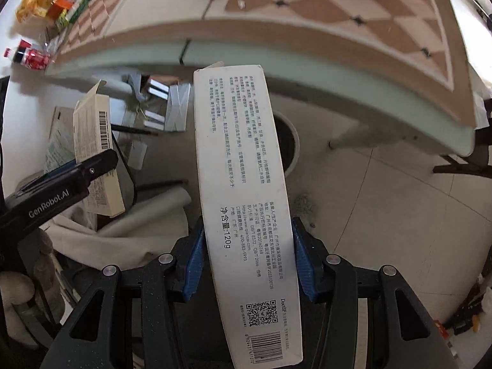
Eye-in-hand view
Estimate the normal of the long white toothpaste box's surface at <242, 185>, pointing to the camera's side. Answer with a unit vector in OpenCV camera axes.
(0.06, -0.13, -0.99)
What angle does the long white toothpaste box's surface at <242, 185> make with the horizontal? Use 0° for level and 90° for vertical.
26°
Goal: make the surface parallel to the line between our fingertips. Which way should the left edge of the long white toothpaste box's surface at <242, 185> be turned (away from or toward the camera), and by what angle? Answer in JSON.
{"turn": "away", "degrees": 4}
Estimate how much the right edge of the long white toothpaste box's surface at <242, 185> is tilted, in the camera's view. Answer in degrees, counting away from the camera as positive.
3
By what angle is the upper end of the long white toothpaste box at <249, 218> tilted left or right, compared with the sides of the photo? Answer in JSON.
{"direction": "left", "degrees": 8}
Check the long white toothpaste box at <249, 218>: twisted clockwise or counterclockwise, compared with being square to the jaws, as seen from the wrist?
counterclockwise
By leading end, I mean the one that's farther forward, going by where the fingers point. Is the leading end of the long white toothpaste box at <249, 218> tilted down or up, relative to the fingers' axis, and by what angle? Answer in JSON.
{"direction": "up", "degrees": 65}
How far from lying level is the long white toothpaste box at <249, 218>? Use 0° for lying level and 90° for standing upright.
14°
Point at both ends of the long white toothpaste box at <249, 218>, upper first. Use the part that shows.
<228, 64> and <271, 368>
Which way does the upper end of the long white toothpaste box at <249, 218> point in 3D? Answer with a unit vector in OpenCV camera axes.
(-0.13, -0.99, 0.10)
